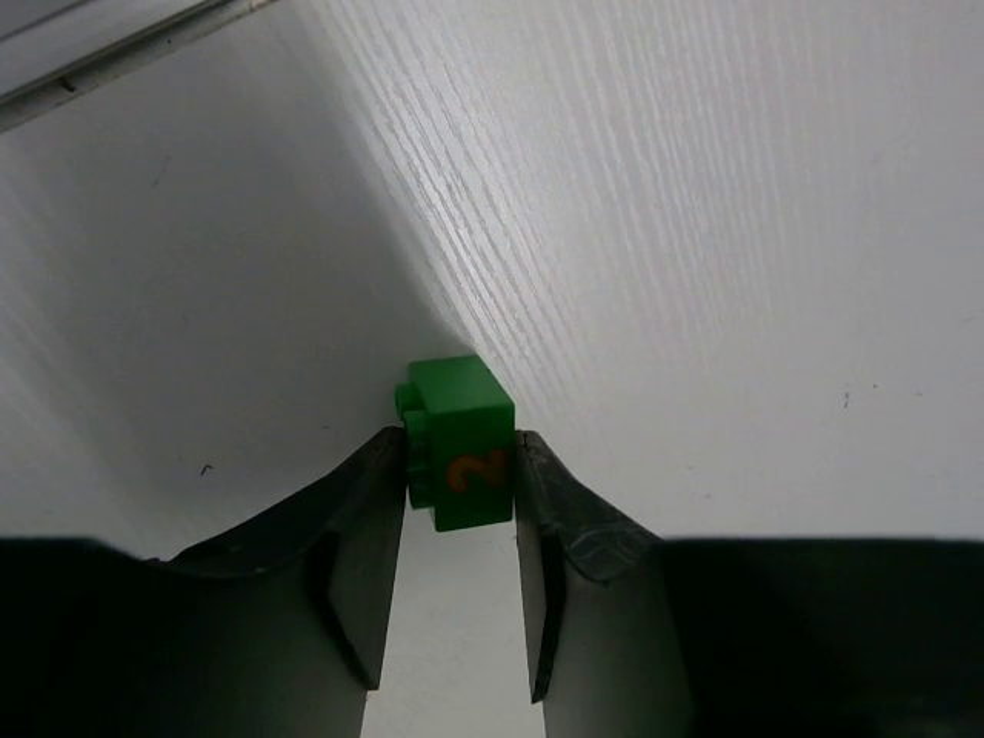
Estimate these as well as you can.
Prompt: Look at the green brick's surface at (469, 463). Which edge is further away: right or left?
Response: Right.

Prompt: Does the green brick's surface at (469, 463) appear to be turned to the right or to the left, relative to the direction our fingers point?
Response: Right.

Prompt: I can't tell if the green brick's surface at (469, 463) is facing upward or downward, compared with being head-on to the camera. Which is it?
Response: Down.

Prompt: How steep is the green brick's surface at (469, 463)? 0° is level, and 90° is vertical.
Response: 1°.

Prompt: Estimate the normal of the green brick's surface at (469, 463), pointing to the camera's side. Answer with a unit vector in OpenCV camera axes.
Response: [0.29, 0.33, -0.90]

